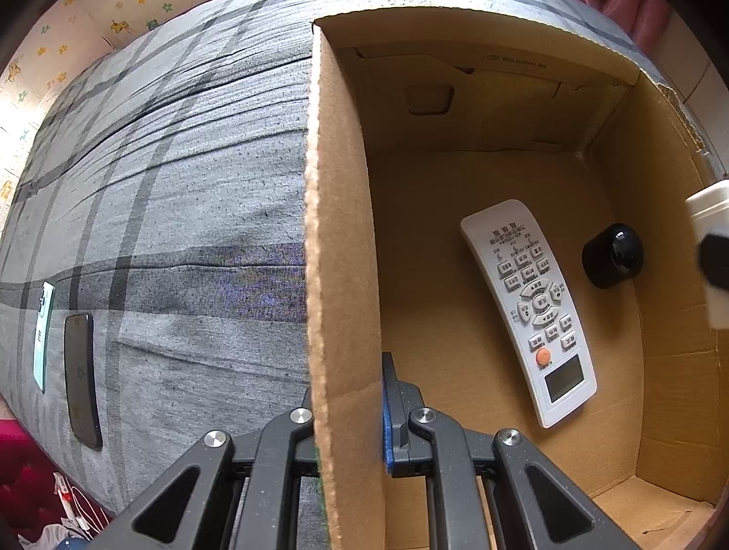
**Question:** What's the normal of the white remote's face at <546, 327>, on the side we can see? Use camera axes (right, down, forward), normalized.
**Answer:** x=-0.10, y=-0.18, z=-0.98

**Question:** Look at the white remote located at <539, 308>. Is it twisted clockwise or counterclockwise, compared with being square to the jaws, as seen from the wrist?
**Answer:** CCW

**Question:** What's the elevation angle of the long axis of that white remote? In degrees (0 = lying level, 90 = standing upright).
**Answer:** 5°

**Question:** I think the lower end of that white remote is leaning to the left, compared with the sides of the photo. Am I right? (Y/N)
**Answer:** N

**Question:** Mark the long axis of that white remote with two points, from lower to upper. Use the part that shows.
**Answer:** <572, 418> and <488, 204>

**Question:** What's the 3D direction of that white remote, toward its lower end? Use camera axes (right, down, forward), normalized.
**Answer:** x=0.39, y=0.90, z=-0.21

